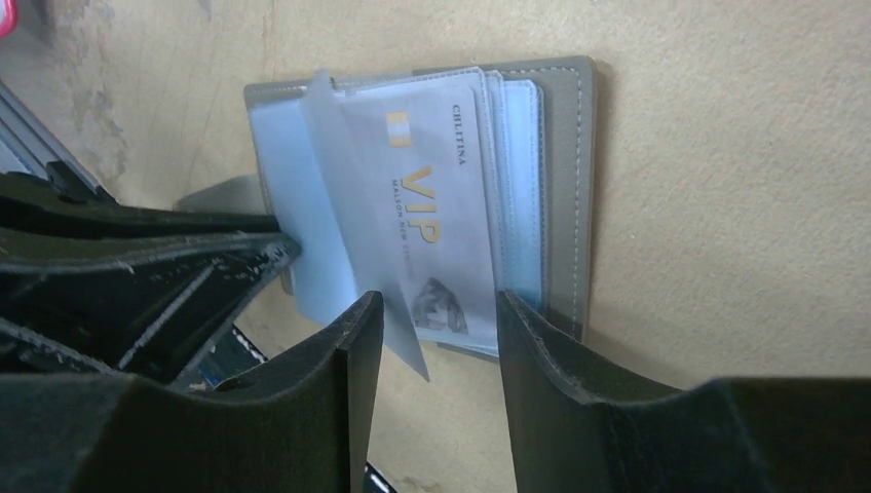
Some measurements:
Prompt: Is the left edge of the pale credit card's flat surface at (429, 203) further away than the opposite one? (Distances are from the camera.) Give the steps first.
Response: Normal (right, down, forward): [-0.45, 0.31, -0.84]
Result: yes

